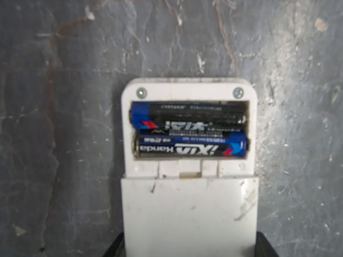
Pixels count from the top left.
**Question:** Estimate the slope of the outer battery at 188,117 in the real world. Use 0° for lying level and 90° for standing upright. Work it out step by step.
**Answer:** Ends: left 130,116; right 246,117
Axis, right to left (right, down, forward): [-1.00, 0.00, 0.04]
Up: [0.00, 0.19, -0.98]
Result: 2 degrees.

